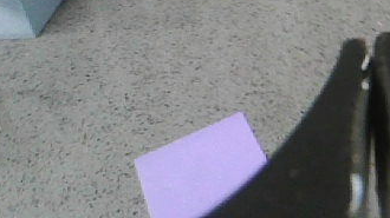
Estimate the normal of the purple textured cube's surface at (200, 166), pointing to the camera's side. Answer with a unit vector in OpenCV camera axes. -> [-0.19, -0.66, -0.72]
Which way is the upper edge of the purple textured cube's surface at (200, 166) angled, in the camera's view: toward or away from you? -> away
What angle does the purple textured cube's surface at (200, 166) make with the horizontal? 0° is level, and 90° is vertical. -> 0 degrees
